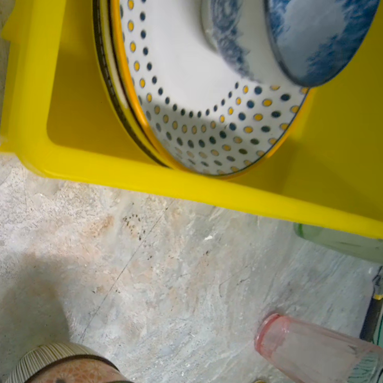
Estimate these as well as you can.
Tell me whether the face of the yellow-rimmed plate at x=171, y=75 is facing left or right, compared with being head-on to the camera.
Right.

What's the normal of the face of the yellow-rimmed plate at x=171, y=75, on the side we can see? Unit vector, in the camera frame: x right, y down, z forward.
(0.81, 0.12, -0.58)

